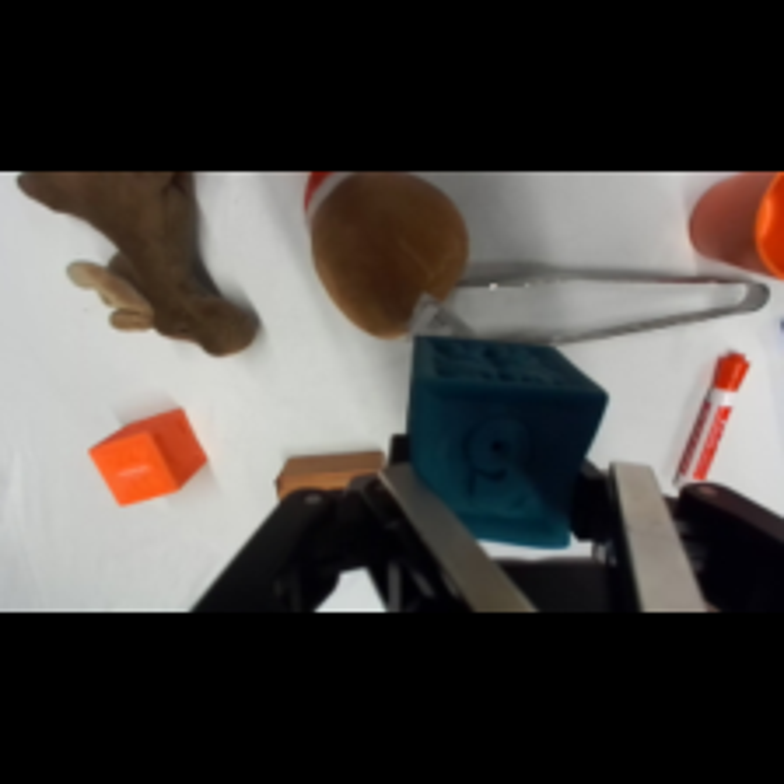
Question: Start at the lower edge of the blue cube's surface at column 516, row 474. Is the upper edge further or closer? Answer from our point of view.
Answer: Closer

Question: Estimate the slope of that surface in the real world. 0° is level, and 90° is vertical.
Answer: 2 degrees

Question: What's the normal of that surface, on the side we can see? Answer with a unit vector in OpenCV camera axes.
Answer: (-0.07, 0.31, -0.95)

